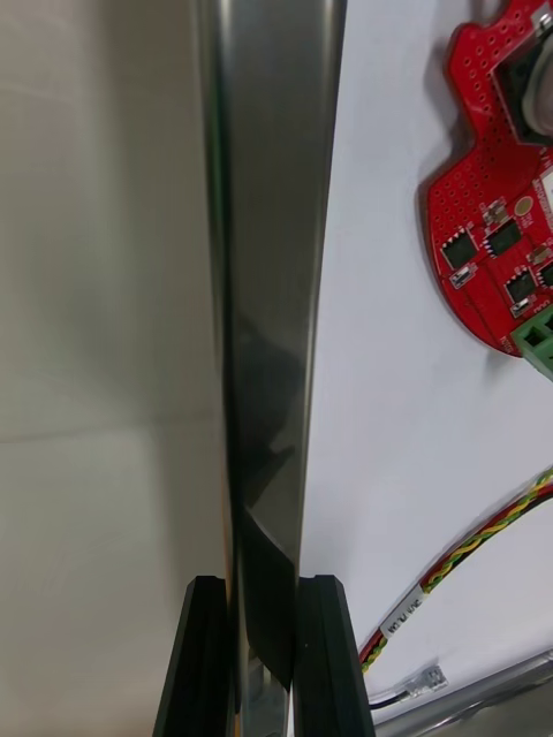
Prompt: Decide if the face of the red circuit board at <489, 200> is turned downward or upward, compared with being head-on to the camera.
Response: Downward.

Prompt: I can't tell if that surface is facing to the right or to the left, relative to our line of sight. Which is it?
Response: To the right.

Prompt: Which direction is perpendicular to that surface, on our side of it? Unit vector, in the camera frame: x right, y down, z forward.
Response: x=0.24, y=0.51, z=-0.82

